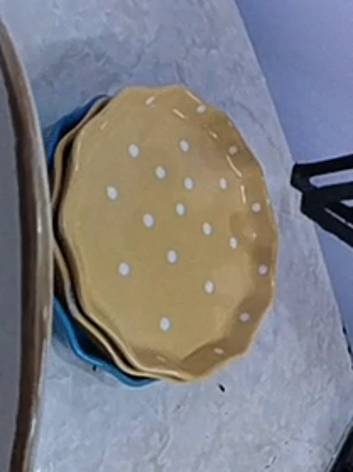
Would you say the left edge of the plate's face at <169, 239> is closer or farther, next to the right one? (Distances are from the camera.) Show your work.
Normal (right, down, forward): x=0.70, y=-0.13, z=-0.70
Result: Closer.
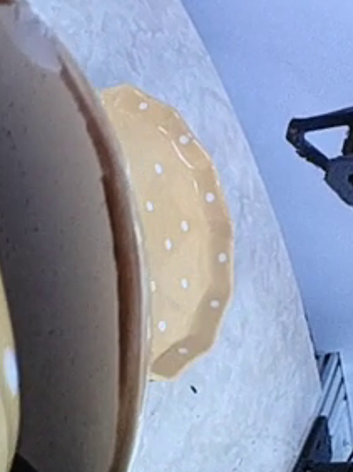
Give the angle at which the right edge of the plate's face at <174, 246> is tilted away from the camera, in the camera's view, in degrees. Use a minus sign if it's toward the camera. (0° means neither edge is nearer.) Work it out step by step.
Normal (right, down, forward): x=0.77, y=-0.18, z=-0.61
Result: 52
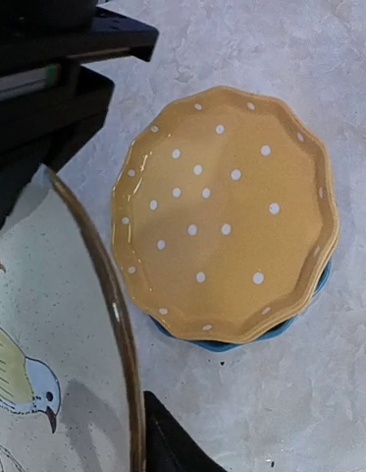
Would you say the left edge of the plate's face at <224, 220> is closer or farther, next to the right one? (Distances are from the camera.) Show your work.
Normal (right, down, forward): x=-0.48, y=-0.11, z=-0.87
Result: Farther.
